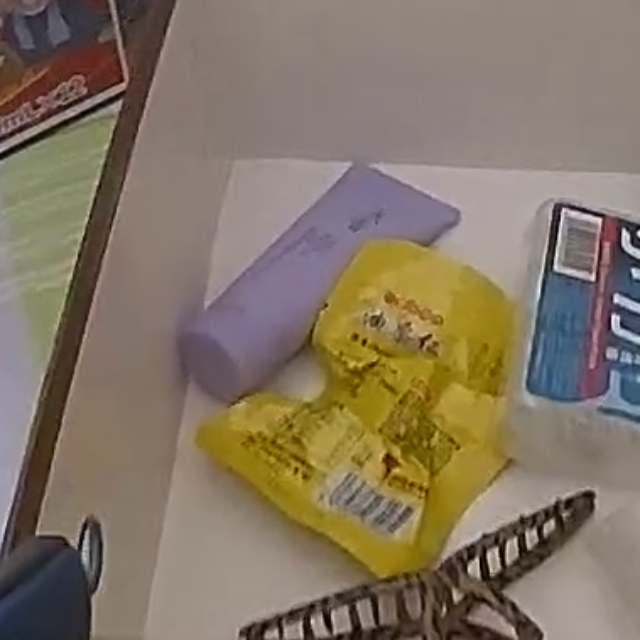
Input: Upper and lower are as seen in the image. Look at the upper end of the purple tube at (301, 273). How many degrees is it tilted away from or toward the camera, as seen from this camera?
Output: 41 deg away
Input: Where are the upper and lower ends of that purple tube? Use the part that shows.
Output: (408, 161) and (194, 385)
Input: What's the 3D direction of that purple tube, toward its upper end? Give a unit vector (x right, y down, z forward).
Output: x=0.51, y=-0.58, z=0.64
